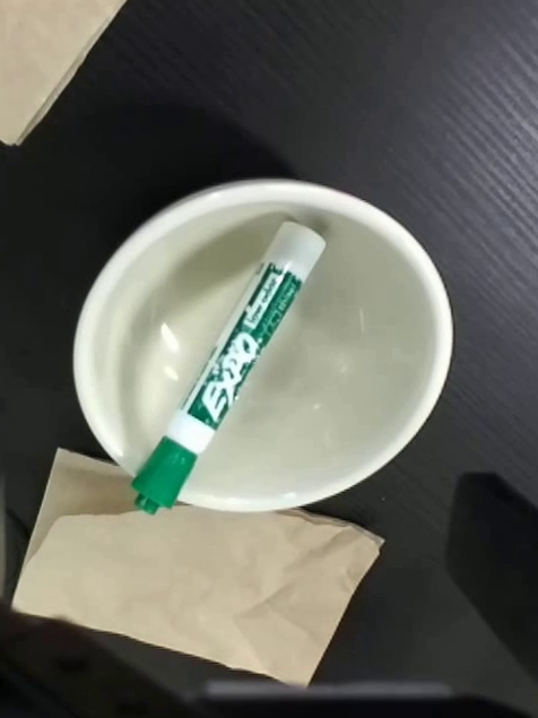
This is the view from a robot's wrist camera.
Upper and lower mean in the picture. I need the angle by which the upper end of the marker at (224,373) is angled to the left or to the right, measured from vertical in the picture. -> to the right by 30 deg
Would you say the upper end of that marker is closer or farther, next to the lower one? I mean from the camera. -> farther
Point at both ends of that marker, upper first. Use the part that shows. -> (309,228) and (143,510)
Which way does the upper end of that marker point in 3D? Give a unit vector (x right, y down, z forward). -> (0.48, -0.86, 0.19)
